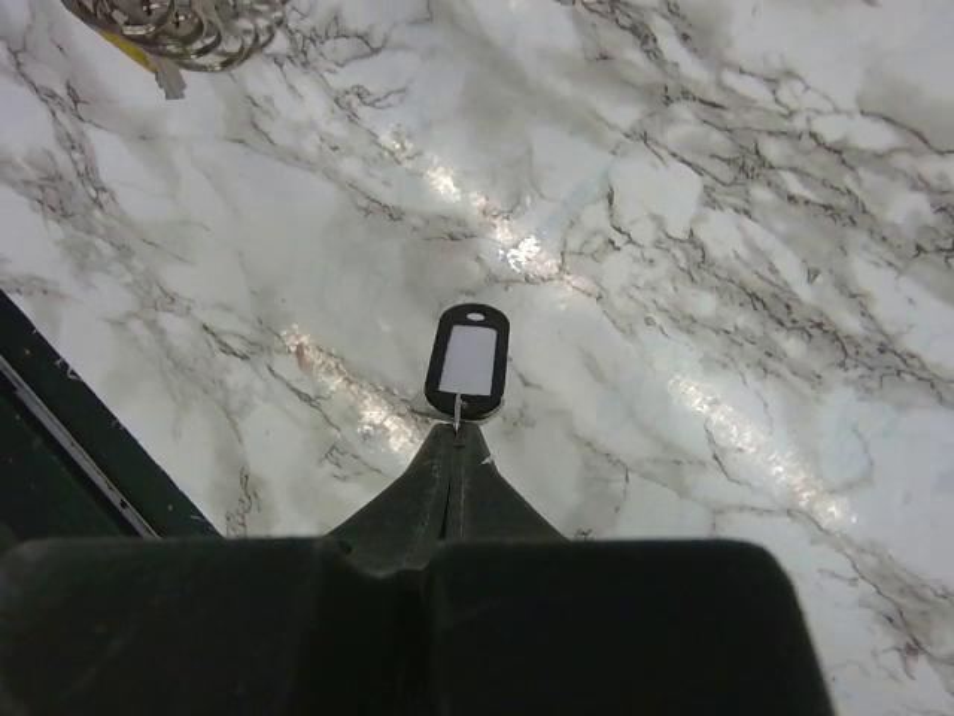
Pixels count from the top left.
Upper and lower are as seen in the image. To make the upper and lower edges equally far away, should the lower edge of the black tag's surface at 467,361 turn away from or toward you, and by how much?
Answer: Turn it 48 degrees away from me
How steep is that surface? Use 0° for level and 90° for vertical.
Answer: 48 degrees
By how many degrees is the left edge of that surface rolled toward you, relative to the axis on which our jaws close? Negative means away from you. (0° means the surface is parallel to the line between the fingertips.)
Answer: 3
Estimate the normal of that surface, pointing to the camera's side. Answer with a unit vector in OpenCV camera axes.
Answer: x=0.04, y=-0.75, z=-0.66
